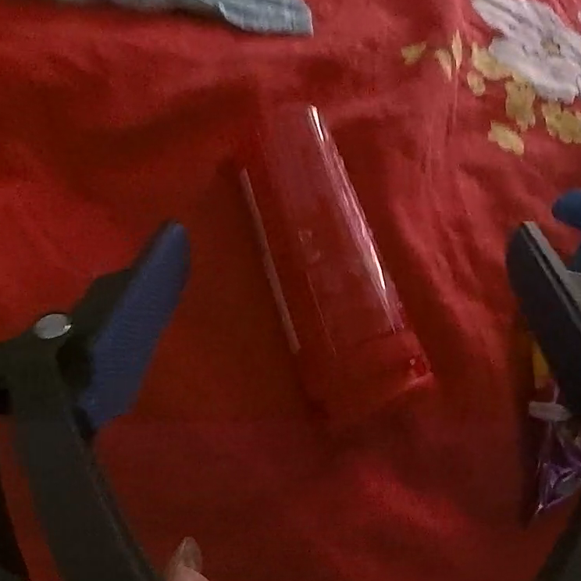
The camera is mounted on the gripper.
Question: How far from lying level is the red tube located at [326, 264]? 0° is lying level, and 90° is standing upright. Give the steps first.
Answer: Ends: upper [274, 105]; lower [383, 420]
Axis, lower to upper (right, down, forward): [-0.26, -0.91, 0.31]
Up: [0.32, -0.35, -0.88]
Result: 2 degrees

